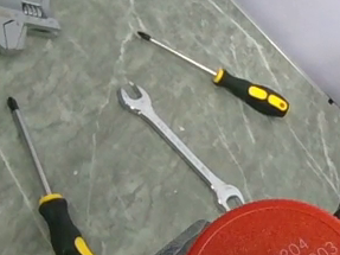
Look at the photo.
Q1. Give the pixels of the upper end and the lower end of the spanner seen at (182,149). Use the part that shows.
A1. (122,87) and (239,208)

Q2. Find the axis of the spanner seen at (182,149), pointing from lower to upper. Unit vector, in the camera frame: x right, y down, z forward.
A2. x=-0.68, y=-0.73, z=0.05

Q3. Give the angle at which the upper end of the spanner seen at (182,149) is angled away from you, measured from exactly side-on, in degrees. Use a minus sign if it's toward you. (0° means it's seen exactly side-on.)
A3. 0

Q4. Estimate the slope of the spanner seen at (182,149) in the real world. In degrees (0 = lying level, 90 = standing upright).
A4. 1 deg.

